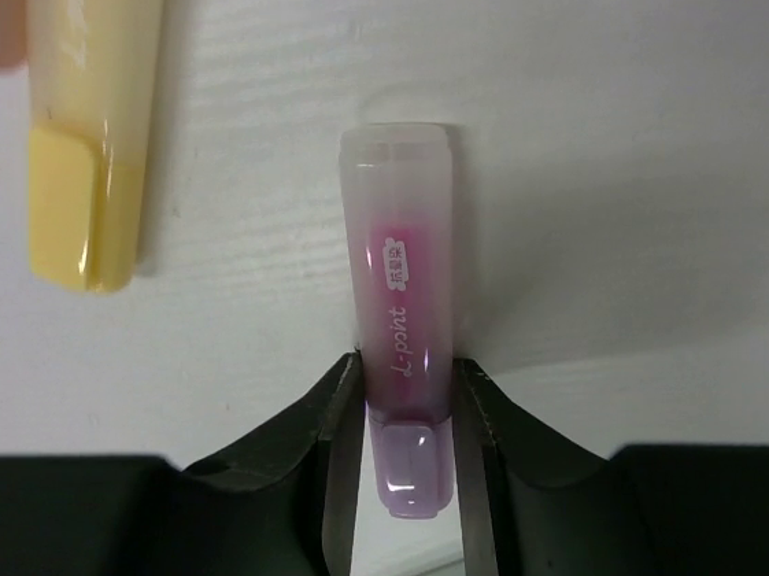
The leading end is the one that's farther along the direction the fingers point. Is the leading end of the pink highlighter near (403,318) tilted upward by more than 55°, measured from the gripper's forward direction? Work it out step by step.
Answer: Ends: upper (390,124); lower (417,518)
Axis, lower to upper (right, down, forward): x=-0.07, y=-0.89, z=-0.46
Fingers: x=0.04, y=-0.75, z=0.66
Result: Yes.
